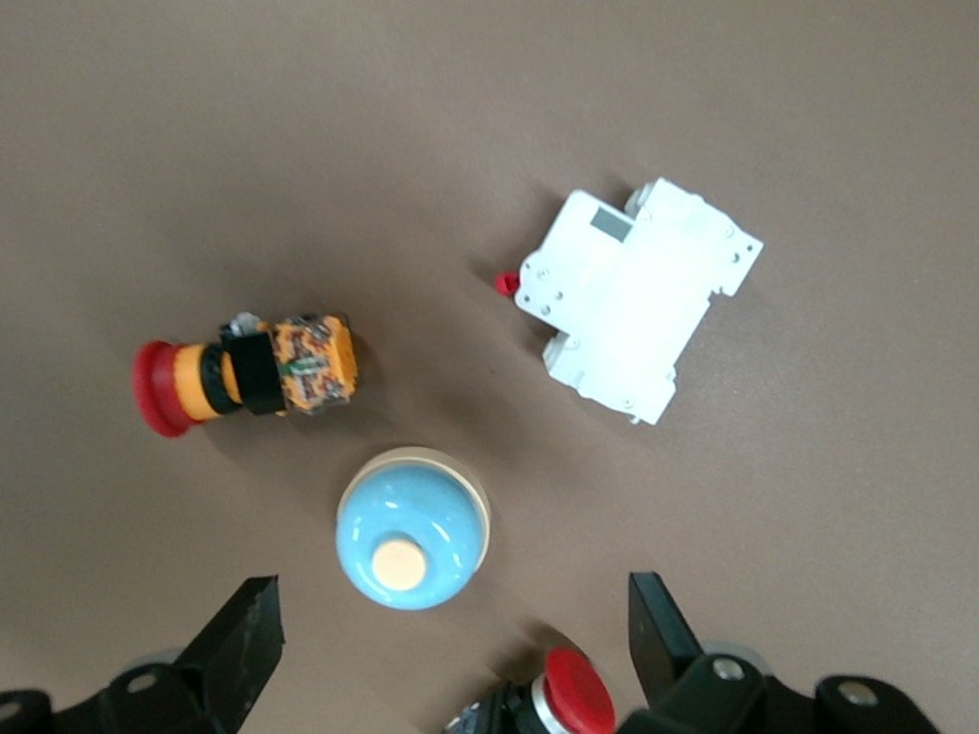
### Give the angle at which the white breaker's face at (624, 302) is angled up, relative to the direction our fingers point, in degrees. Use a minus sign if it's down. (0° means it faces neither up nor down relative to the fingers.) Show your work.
Normal (right, down, forward): x=-0.04, y=0.16, z=-0.99
Fingers: x=0.00, y=-0.11, z=0.99
Result: -3

